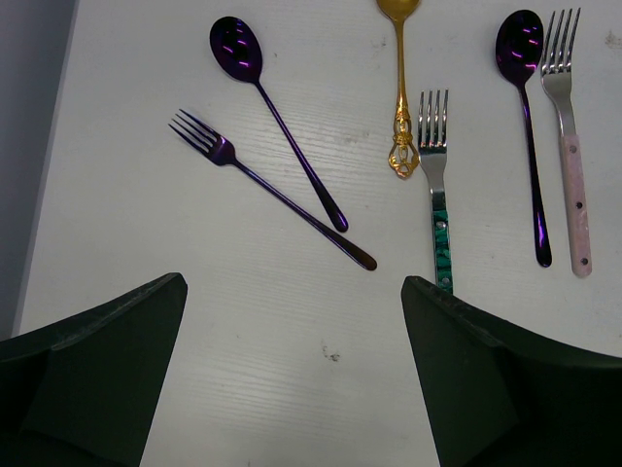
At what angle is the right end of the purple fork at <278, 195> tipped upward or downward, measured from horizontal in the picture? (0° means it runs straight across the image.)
37° down
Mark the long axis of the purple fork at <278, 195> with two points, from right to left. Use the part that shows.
<376, 268> and <174, 117>
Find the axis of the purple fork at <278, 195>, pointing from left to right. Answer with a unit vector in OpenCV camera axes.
x=0.80, y=0.60, z=-0.06
